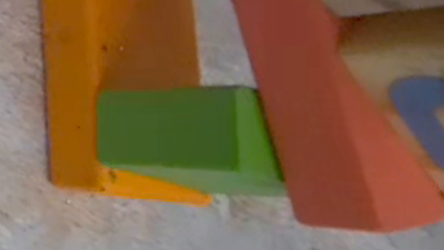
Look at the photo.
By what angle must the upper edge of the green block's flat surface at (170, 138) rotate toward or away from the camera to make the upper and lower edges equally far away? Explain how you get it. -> Normal (right, down, forward): x=-0.64, y=-0.09, z=-0.76
Result: Turn it 7 degrees toward the camera.
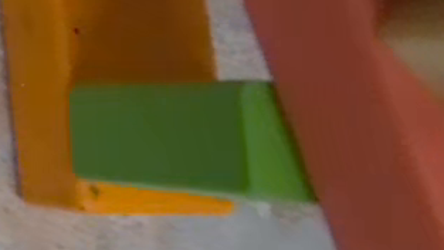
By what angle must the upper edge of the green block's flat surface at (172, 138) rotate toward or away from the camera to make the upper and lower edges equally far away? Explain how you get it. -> Normal (right, down, forward): x=-0.71, y=0.01, z=-0.71
Result: Turn it 1 degree away from the camera.
